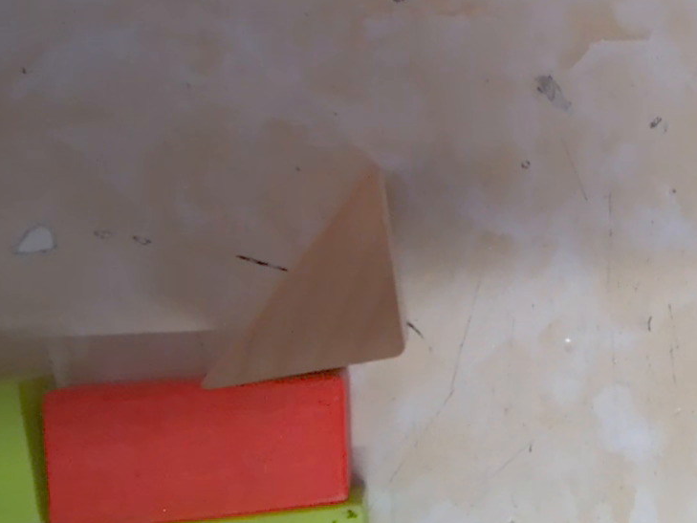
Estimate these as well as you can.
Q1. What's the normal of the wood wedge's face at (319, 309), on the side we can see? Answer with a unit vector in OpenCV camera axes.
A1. [-0.12, -0.02, -0.99]

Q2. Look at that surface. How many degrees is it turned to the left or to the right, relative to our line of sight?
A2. 9° left

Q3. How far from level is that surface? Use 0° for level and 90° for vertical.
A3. 1°

